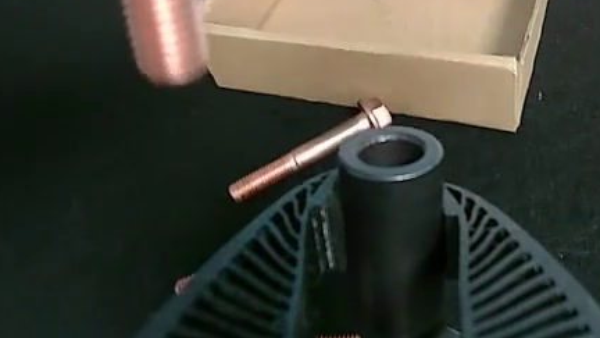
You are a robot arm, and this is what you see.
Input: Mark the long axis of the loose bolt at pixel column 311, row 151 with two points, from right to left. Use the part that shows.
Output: column 386, row 107 and column 231, row 197
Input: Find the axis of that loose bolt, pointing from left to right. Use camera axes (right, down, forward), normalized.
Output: (0.85, -0.50, 0.15)
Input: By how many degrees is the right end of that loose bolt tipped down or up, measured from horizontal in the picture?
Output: up by 30 degrees
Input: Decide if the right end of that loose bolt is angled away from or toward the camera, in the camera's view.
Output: away
